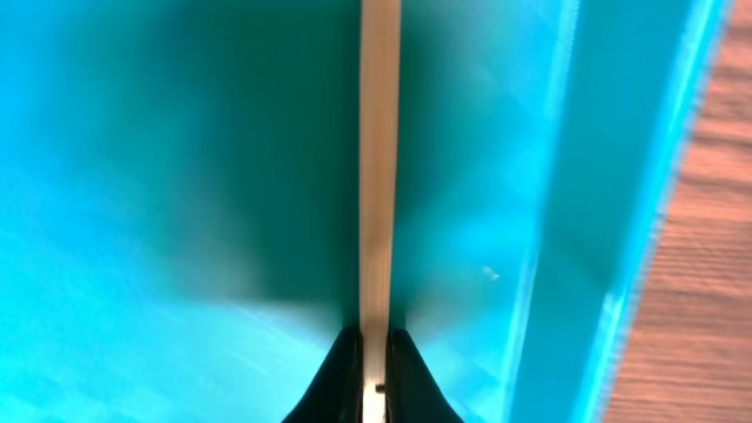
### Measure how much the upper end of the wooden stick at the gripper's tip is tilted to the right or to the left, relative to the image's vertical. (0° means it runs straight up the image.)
To the right by 1 deg

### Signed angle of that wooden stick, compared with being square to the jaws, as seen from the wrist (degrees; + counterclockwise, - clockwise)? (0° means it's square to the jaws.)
-1

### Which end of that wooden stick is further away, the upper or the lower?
The lower end

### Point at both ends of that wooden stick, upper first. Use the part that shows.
380,0 and 372,422

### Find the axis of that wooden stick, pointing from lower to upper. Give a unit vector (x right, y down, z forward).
x=0.02, y=-0.95, z=-0.32

